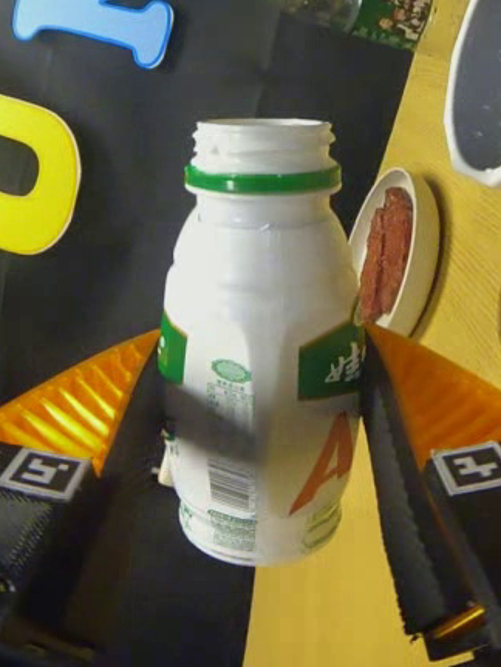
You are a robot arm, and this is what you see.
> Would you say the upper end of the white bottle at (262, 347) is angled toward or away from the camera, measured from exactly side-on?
Toward
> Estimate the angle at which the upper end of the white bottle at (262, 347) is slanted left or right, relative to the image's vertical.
2° left
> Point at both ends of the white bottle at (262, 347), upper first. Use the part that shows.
(257, 119) and (270, 564)
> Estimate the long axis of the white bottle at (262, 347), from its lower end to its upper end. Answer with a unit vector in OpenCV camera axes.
(-0.02, -0.93, -0.36)
